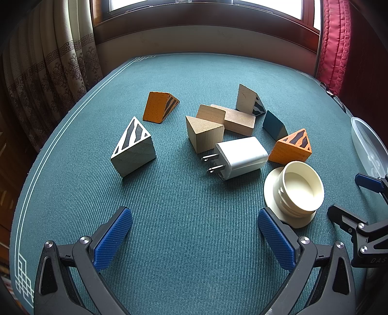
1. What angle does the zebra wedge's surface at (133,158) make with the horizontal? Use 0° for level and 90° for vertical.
87°.
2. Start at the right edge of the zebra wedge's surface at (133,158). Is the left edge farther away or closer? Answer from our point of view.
Closer.
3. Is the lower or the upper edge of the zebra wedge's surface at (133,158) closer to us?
The upper edge.
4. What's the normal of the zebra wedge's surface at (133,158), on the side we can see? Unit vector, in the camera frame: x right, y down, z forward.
(0.61, 0.58, -0.54)
